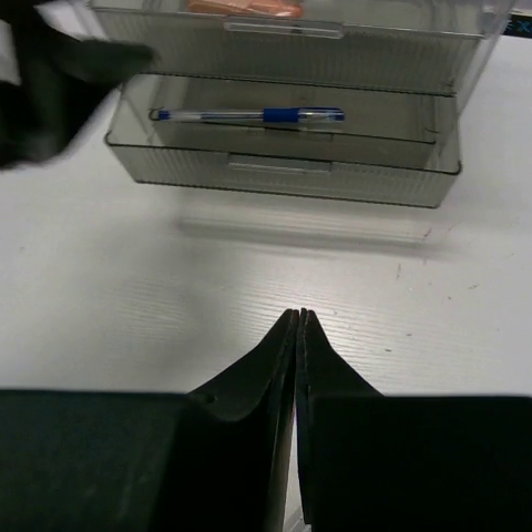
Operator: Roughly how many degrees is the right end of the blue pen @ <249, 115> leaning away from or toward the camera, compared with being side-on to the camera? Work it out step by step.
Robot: Ends: right <344, 115>; left <149, 116>
Axis, left to right (right, down, forward): (0.99, 0.01, -0.15)
Result: toward by 11 degrees
